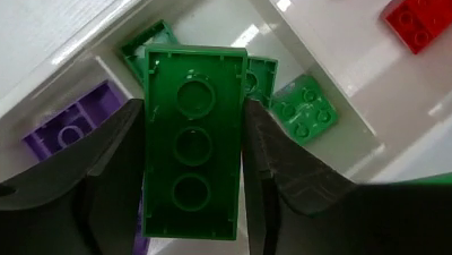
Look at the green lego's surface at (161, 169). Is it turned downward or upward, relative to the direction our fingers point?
Up.
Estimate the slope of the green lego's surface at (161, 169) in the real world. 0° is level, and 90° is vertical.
3°.
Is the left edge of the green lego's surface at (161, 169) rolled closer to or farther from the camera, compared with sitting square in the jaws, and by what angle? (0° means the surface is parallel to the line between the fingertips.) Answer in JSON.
{"direction": "closer", "degrees": 1}
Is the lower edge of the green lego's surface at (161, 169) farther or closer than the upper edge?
Farther.
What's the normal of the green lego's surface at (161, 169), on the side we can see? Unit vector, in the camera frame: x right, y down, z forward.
(0.04, 0.24, -0.97)
